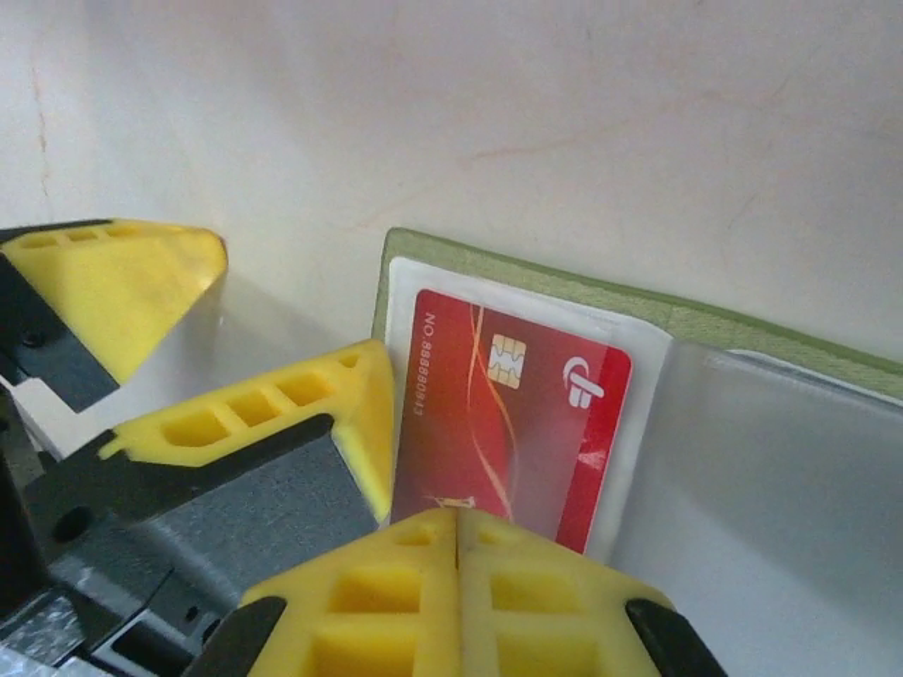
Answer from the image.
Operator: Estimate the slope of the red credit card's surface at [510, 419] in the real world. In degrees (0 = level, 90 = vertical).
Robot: 1 deg
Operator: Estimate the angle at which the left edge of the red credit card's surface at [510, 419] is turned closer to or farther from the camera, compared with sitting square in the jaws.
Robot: farther from the camera by 36 deg
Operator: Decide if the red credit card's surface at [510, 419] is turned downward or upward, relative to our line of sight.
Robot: downward
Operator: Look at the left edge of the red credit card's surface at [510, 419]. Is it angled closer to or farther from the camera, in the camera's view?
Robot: farther from the camera
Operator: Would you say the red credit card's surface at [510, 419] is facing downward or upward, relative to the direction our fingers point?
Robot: upward
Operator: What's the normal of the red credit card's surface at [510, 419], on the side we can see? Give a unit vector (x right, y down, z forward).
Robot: x=-0.59, y=0.17, z=-0.79
